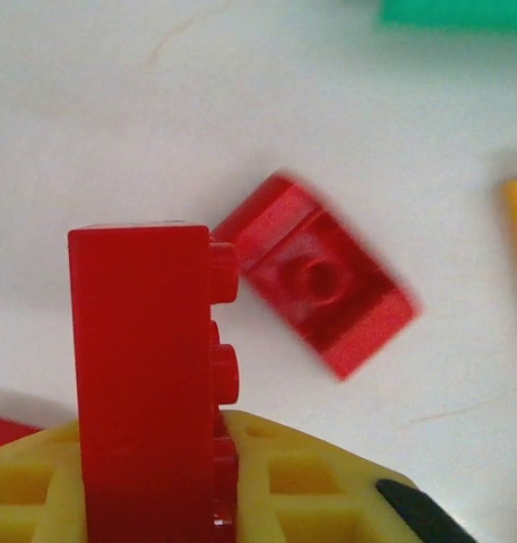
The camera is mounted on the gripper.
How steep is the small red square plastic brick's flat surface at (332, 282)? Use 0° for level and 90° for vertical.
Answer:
4 degrees
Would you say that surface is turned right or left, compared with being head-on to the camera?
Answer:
Right
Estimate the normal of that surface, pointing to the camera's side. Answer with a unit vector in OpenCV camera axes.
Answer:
(0.11, 0.02, -0.99)
